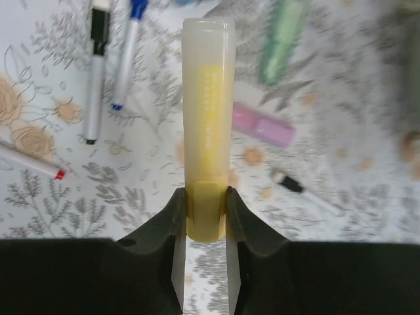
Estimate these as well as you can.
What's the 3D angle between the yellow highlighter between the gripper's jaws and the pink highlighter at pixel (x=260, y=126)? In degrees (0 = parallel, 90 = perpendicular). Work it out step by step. Ends: upper (x=207, y=18); lower (x=207, y=241)
Axis, lower to upper (right, down, forward): (0.01, -0.93, -0.36)
Other ends: right (x=292, y=140); left (x=229, y=113)
Other axis, left to right: (0.91, 0.32, 0.28)
Result: 67 deg
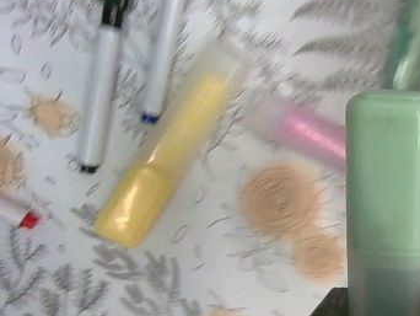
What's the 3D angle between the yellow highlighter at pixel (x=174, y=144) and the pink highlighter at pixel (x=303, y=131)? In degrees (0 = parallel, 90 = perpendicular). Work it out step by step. Ends: lower (x=111, y=241); upper (x=235, y=51)
Axis, upper to lower (right, down, forward): (-0.54, 0.84, 0.04)
Other ends: right (x=353, y=155); left (x=250, y=106)
Other axis, left to right: (0.92, 0.39, -0.04)
Result: 80 deg
